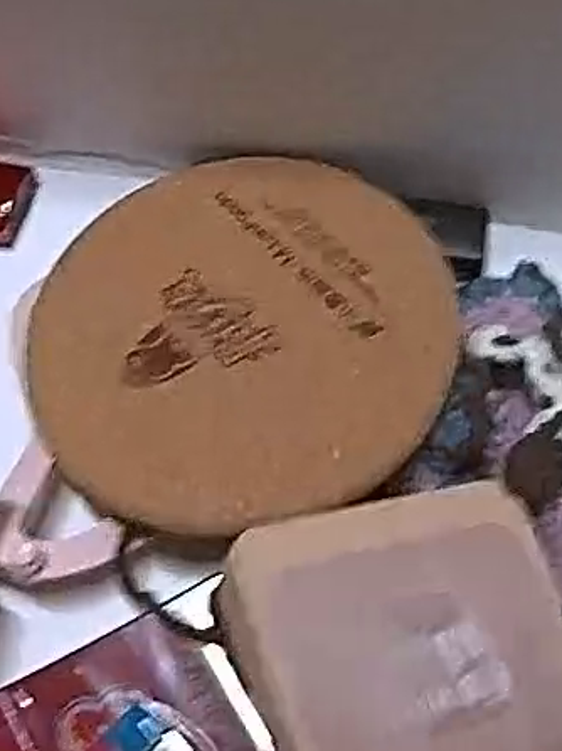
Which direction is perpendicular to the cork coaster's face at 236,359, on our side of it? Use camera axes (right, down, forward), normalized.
x=-0.14, y=-0.50, z=-0.85
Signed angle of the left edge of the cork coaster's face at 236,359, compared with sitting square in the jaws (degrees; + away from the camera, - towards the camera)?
8
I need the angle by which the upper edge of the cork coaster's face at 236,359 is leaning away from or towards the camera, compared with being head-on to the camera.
Away from the camera by 31 degrees
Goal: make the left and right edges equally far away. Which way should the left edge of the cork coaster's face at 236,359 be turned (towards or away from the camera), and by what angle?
Turn it towards the camera by 12 degrees
